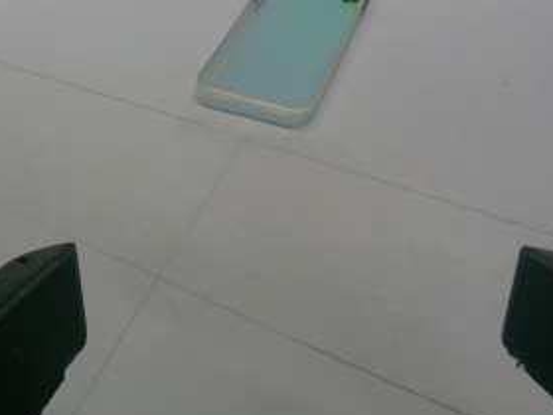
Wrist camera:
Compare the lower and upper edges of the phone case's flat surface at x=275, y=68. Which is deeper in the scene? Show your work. Normal (right, down, forward): (-0.06, -0.52, -0.85)
Result: The upper edge
